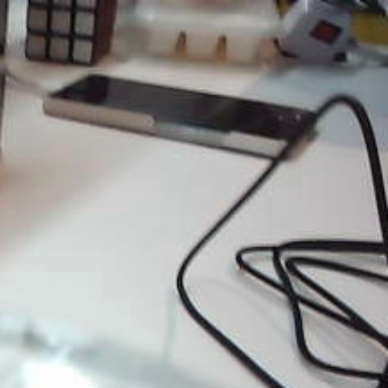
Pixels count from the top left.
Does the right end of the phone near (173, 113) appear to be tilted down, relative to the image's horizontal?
yes
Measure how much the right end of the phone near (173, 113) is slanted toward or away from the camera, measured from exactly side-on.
toward the camera by 13°
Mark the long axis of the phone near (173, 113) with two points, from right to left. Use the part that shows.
(309, 136) and (45, 91)
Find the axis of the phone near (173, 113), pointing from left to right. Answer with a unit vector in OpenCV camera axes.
x=0.96, y=0.23, z=-0.17
